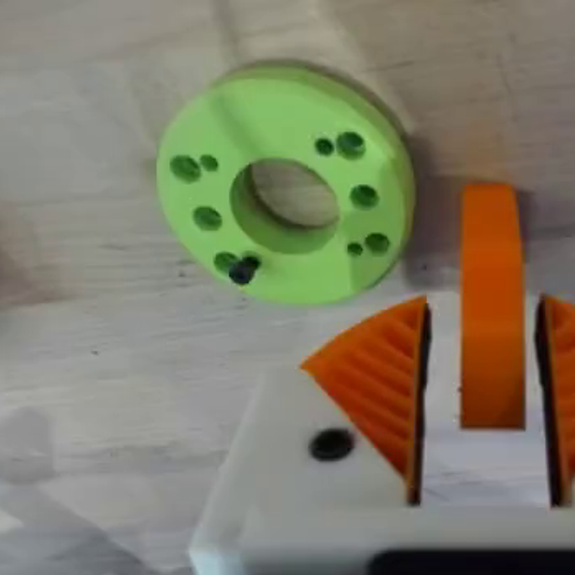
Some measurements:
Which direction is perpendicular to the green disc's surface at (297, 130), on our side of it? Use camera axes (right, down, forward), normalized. x=-0.25, y=0.56, z=-0.79
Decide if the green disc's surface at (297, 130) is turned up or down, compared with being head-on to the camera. down
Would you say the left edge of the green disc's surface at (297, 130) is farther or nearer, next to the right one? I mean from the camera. farther
